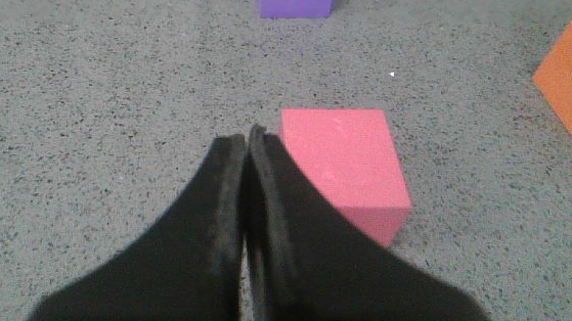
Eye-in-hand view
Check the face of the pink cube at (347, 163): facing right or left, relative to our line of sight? right
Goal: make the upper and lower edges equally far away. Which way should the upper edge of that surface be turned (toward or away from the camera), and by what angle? turn it toward the camera by 33°
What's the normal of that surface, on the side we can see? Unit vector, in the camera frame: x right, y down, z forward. x=0.11, y=-0.54, z=-0.83
